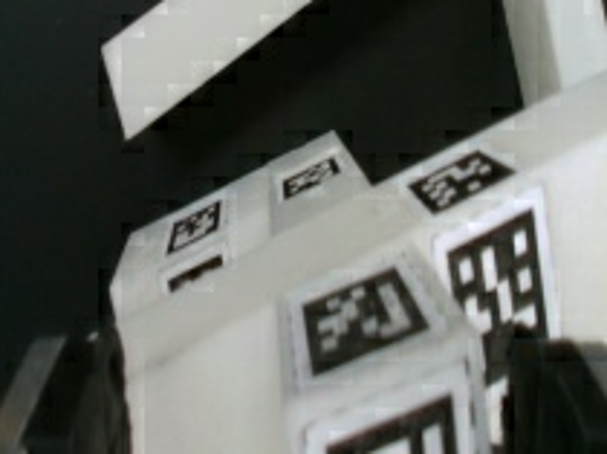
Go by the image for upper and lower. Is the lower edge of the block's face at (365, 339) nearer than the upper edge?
yes
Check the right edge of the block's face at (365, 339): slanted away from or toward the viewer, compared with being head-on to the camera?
toward
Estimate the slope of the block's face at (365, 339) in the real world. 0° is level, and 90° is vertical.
89 deg
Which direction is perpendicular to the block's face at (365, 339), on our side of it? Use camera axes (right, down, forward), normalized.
x=-0.23, y=-0.93, z=-0.29
